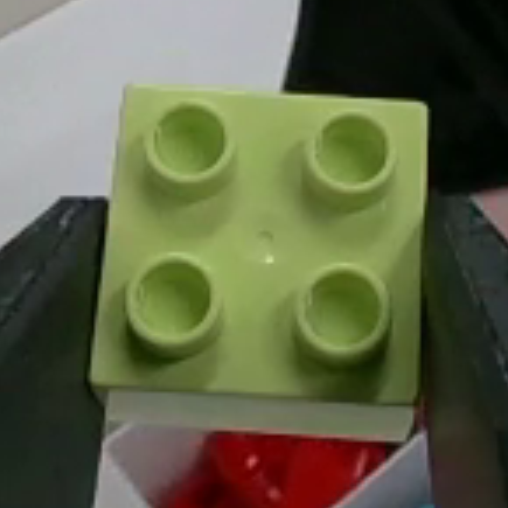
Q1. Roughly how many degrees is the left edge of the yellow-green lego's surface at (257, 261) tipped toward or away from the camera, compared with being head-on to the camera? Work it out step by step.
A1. Normal (right, down, forward): x=-0.02, y=-0.30, z=-0.95
Result: 1° away

